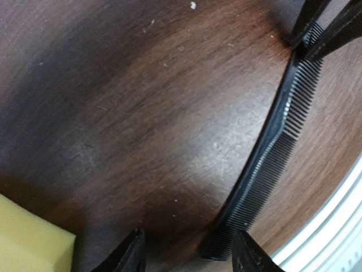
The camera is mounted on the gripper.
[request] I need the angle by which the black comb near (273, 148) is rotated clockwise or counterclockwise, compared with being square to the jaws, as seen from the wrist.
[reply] 29 degrees clockwise
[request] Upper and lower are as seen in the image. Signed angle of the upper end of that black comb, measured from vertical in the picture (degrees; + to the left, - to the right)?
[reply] -25
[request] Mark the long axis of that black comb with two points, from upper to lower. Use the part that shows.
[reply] (317, 24) and (207, 259)
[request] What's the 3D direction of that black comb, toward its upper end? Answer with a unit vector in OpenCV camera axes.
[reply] (0.45, -0.89, -0.03)
